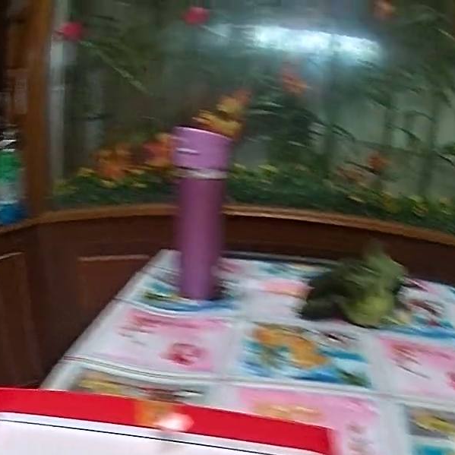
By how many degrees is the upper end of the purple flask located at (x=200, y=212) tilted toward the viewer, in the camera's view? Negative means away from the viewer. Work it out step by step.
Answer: Ends: upper (x=204, y=126); lower (x=198, y=299)
Axis, lower to upper (right, down, forward): (0.04, -0.98, -0.21)
Result: 10
